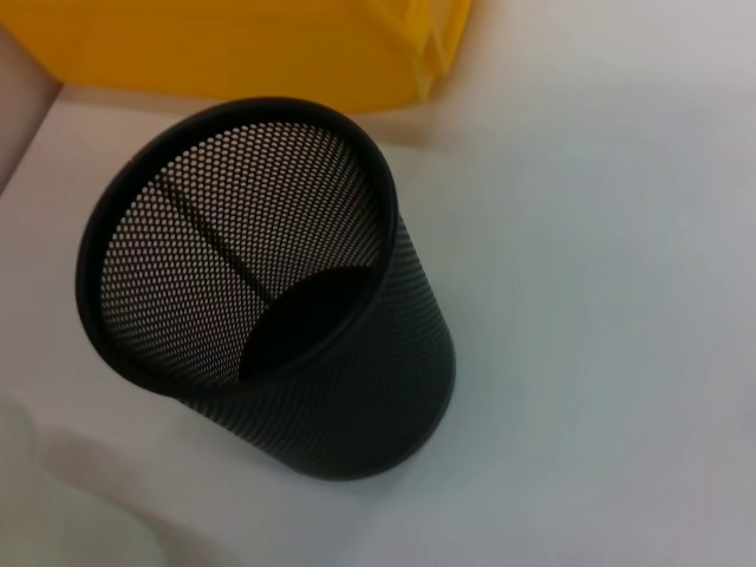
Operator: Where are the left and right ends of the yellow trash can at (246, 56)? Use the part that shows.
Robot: (3, 50) and (465, 61)
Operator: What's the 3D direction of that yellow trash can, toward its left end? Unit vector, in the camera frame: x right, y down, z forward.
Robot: (-0.87, -0.17, 0.46)
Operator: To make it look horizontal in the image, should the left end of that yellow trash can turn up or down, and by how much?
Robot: turn it 1° down
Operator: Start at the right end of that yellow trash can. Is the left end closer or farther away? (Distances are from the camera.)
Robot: farther away
